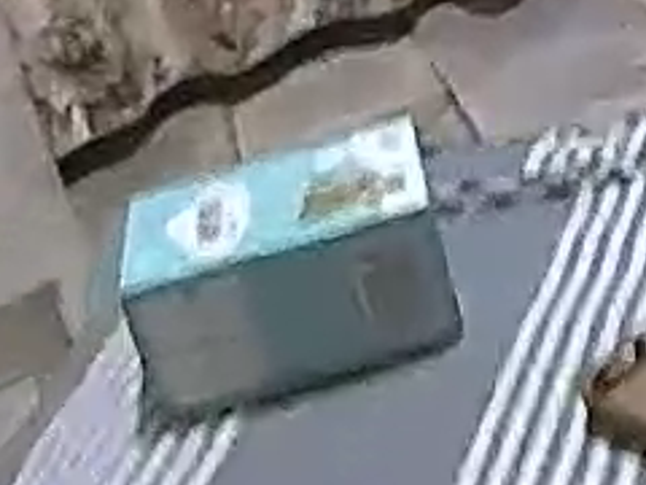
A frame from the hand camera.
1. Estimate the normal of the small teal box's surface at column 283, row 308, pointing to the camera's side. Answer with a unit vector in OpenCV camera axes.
[0.01, 0.34, -0.94]
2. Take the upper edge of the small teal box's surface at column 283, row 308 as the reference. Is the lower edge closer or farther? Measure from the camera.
Farther
